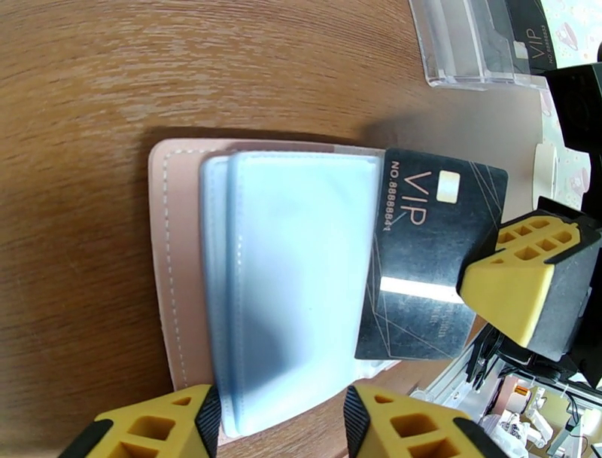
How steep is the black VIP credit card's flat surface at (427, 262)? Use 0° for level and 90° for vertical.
42°
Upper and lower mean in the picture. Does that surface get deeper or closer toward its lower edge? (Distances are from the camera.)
Deeper
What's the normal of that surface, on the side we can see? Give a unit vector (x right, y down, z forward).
(-0.07, 0.25, -0.97)
